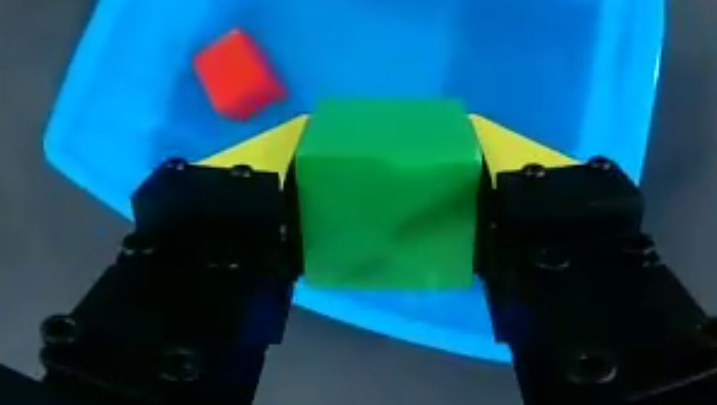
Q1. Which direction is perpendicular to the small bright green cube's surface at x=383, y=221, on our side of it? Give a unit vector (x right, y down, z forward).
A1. x=-0.07, y=0.47, z=-0.88

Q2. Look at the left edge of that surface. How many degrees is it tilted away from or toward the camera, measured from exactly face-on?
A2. away by 2°

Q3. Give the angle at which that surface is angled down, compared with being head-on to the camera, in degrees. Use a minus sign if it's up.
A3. 30

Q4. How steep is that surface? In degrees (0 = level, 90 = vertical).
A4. 28°

